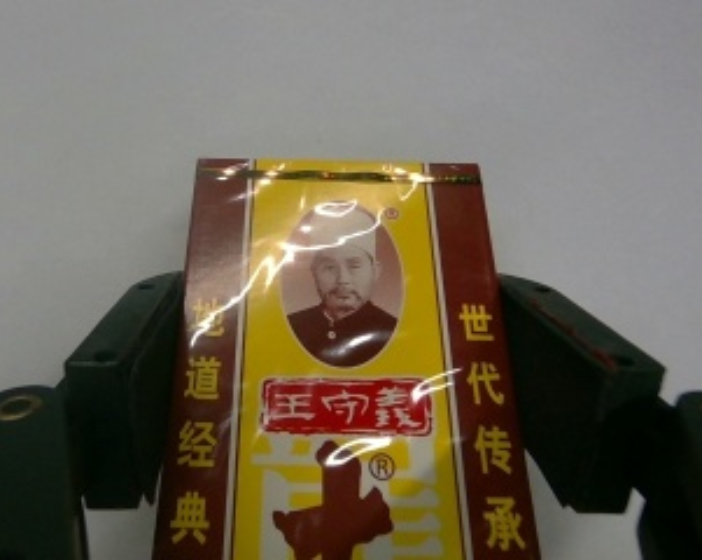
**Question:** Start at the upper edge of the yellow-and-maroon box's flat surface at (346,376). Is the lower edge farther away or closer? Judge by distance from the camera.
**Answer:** closer

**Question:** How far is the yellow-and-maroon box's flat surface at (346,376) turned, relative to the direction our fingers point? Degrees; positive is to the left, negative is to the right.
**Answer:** -1

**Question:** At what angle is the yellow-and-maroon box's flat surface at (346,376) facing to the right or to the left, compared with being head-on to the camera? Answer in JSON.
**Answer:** {"direction": "right", "degrees": 7}

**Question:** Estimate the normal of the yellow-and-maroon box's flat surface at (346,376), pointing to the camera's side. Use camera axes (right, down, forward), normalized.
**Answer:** [0.13, -0.41, -0.90]

